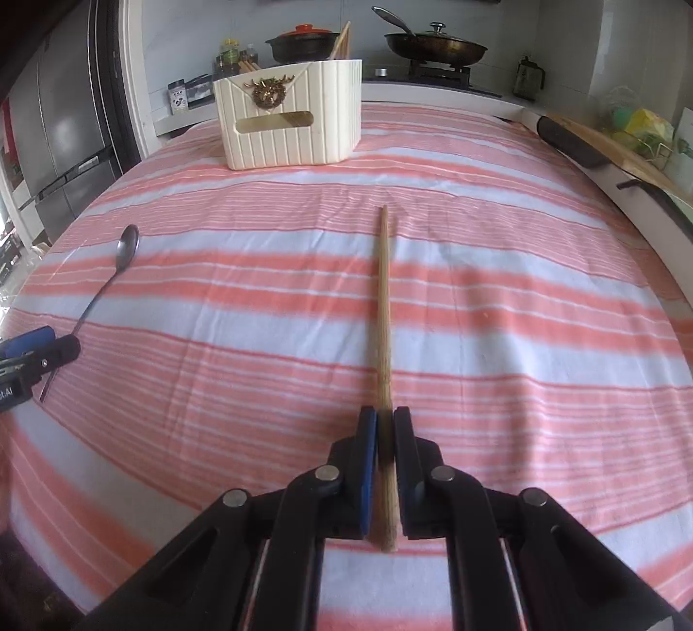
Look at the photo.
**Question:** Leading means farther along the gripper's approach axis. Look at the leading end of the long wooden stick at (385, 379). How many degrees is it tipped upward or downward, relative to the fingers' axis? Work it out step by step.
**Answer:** Ends: upper (382, 206); lower (388, 551)
Axis, lower to upper (right, down, forward): [0.07, -0.76, 0.65]
Fingers: [0.12, -0.19, 0.97]
Result: Upward by 38°.

